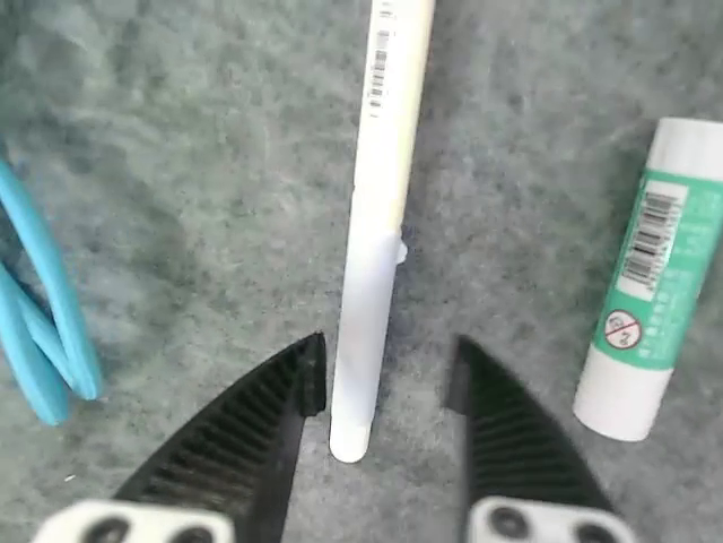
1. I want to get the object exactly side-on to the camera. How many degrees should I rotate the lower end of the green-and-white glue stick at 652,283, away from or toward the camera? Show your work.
Ends: lower 608,437; upper 697,119
Axis, upper to lower (right, down, forward): x=-0.10, y=0.95, z=0.29
Result: turn it toward the camera by 13 degrees
